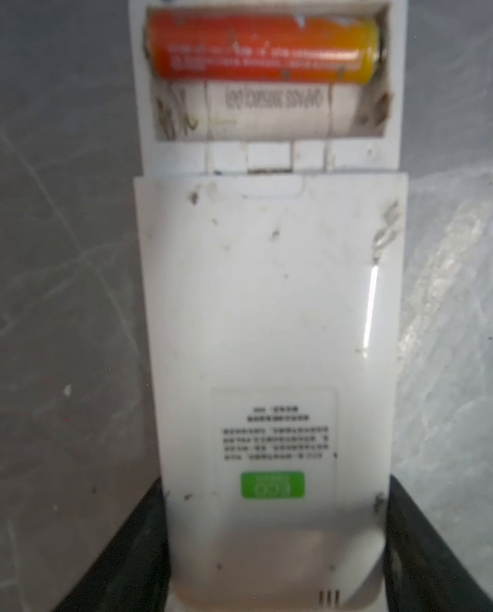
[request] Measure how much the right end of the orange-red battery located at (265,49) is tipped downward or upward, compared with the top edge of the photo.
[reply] down by 2 deg
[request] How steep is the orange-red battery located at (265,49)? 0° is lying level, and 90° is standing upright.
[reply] 2 deg
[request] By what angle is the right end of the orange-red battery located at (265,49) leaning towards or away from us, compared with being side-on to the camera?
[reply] towards by 1 deg
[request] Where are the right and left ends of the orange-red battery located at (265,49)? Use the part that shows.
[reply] (382,52) and (145,45)
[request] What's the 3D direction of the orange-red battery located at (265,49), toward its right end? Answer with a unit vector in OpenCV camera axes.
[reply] [1.00, 0.01, -0.06]
